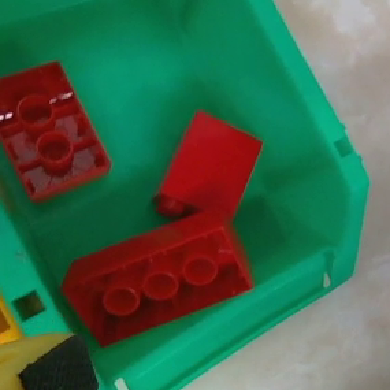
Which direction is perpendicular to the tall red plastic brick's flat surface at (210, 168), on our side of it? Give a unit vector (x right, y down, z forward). x=0.15, y=-0.15, z=-0.98
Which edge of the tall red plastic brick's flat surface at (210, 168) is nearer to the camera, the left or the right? the left edge
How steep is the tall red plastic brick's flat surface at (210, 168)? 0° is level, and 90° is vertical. 2°
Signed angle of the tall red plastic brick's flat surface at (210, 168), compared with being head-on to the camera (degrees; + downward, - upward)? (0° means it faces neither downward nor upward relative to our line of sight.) -12
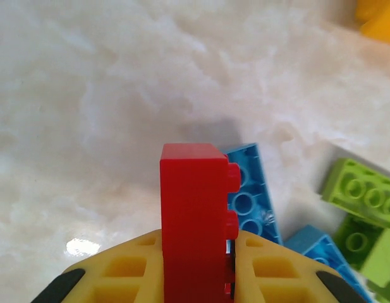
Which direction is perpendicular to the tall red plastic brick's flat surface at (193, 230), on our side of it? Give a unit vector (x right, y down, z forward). x=0.07, y=0.18, z=-0.98
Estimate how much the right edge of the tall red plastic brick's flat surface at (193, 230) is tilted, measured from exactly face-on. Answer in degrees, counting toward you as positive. -4
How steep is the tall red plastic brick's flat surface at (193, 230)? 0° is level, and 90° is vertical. 9°
